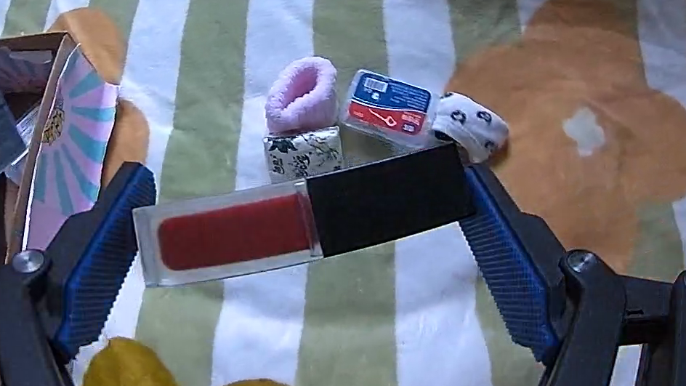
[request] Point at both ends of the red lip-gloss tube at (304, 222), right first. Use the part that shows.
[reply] (466, 176) and (139, 252)
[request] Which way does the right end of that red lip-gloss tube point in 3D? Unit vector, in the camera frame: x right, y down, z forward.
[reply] x=0.96, y=-0.25, z=0.12
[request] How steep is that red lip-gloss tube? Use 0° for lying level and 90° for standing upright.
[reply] 7 degrees
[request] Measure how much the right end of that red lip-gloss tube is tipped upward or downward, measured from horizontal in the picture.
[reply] Upward by 13 degrees
